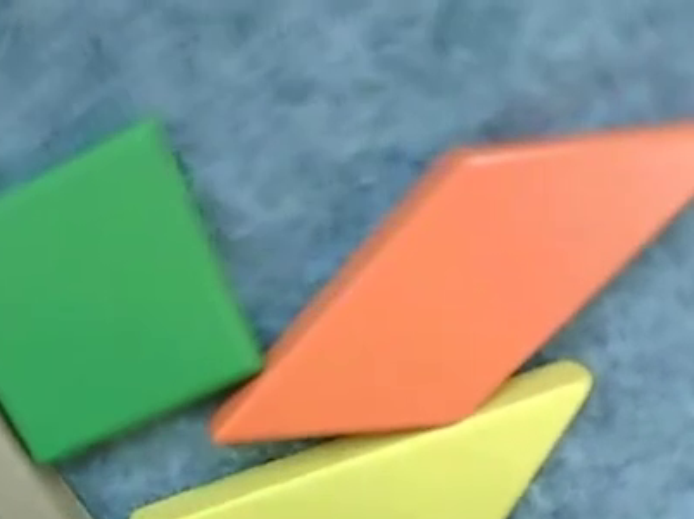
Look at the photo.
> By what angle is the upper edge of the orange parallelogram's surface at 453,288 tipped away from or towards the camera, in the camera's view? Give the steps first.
Normal (right, down, forward): x=0.20, y=0.22, z=-0.96
Result: 16 degrees towards
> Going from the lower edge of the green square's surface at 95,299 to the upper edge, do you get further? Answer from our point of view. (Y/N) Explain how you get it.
Normal (right, down, forward): x=0.19, y=0.22, z=-0.96
Result: N
